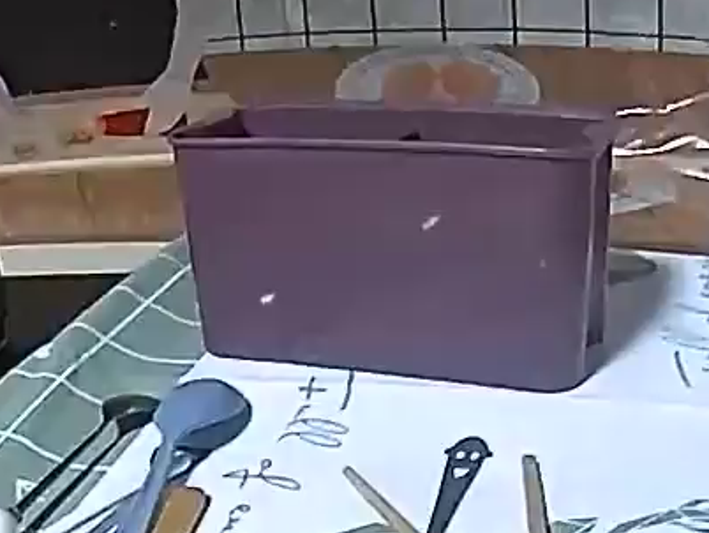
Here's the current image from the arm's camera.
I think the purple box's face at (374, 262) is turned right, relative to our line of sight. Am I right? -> no
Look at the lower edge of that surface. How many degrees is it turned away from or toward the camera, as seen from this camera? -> 20° away from the camera
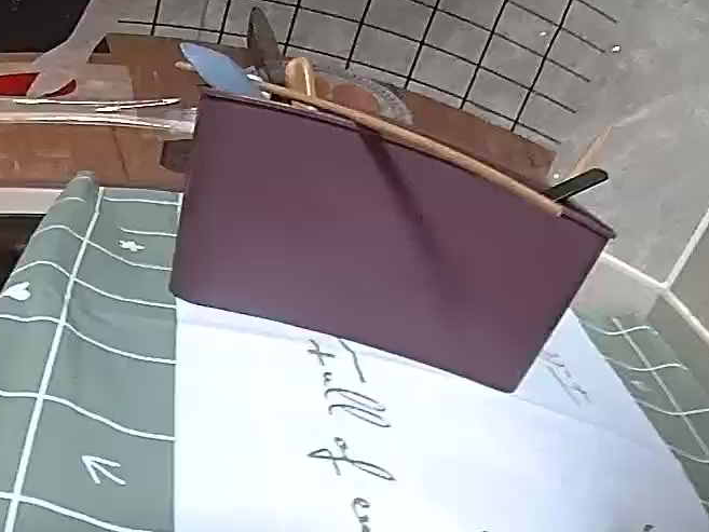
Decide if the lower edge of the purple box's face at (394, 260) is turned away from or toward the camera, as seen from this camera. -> away from the camera
